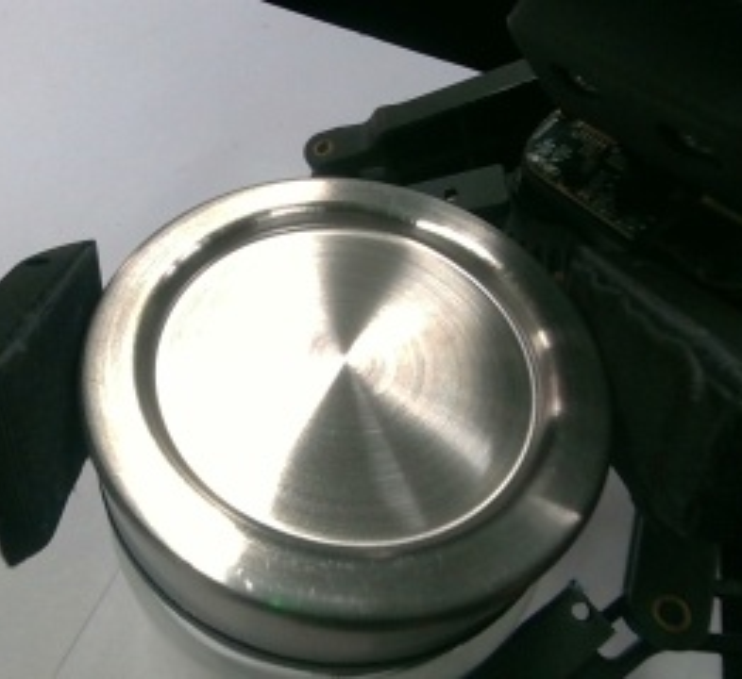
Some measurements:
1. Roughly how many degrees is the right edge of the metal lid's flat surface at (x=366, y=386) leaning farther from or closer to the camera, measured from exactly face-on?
8° farther from the camera.
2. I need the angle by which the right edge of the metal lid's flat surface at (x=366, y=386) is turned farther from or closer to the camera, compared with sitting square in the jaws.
1° farther from the camera.
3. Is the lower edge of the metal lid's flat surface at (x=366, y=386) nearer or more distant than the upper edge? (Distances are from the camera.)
Nearer.
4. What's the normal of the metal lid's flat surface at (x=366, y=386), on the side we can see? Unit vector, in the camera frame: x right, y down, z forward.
x=0.12, y=-0.51, z=-0.85
